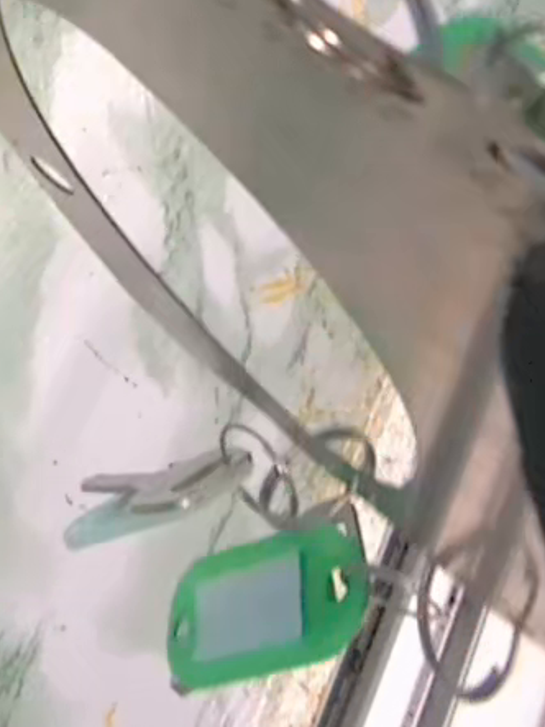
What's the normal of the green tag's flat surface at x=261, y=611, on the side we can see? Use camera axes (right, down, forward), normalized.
(0.29, 0.03, -0.96)
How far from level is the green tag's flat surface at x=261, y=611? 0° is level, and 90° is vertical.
8 degrees
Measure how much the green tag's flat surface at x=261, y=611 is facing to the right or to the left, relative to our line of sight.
16 degrees right
